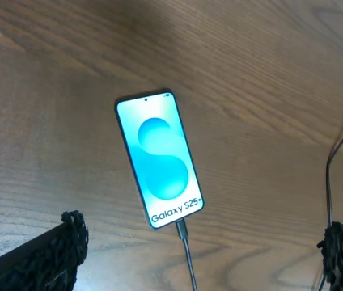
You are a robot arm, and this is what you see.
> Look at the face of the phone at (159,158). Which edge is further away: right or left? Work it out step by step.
Normal (right, down, forward): (0.32, -0.05, -0.94)
Result: The right edge.
